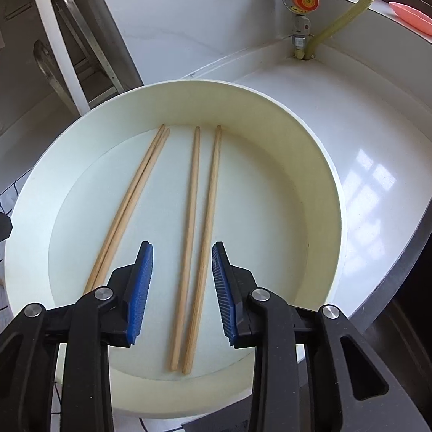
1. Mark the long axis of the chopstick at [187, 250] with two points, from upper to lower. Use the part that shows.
[198, 126] and [174, 371]
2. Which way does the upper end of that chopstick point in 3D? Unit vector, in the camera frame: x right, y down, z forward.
[0.04, -0.91, 0.41]
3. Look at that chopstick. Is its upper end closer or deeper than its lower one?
deeper
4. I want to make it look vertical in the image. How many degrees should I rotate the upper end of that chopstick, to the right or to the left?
turn it 6° left
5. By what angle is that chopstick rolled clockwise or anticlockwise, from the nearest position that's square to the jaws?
8° clockwise
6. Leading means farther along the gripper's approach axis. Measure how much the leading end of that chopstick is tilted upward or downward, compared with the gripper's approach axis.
47° up
